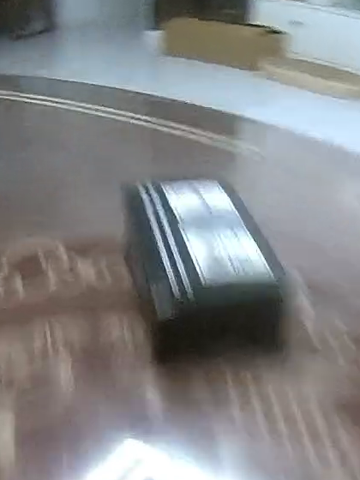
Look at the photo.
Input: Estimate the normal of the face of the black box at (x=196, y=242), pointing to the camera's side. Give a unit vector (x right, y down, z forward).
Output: (0.01, -0.85, -0.53)
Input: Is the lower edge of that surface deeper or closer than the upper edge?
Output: closer
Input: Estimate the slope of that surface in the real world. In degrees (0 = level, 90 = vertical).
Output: 0 degrees
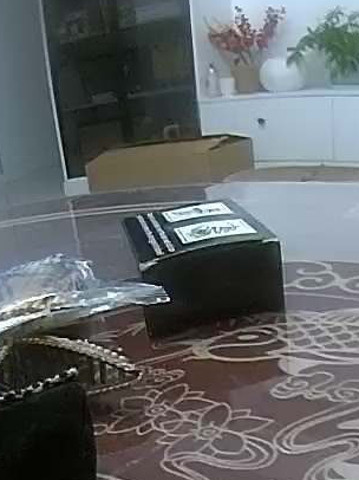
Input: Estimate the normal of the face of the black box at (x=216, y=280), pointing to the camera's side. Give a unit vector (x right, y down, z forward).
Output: (0.15, 0.13, -0.98)
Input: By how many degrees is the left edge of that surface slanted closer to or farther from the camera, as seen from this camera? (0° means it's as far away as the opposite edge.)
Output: 12 degrees closer to the camera
